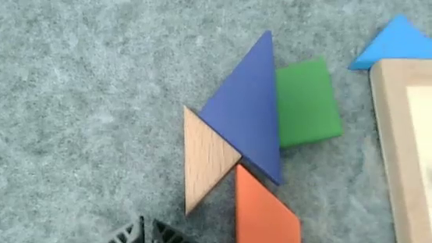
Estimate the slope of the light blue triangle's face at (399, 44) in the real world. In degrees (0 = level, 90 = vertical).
5 deg
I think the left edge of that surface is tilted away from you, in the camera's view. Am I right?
No
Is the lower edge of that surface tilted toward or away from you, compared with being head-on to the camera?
Toward
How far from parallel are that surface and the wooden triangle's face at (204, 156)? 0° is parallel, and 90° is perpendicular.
2 deg
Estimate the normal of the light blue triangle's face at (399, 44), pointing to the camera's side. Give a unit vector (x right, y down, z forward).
x=0.15, y=-0.27, z=-0.95
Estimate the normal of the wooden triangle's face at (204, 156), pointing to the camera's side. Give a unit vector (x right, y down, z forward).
x=0.14, y=-0.31, z=-0.94
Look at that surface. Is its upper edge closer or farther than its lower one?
Farther
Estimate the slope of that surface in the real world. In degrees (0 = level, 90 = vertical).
3 deg
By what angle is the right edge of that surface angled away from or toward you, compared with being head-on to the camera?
6 deg away
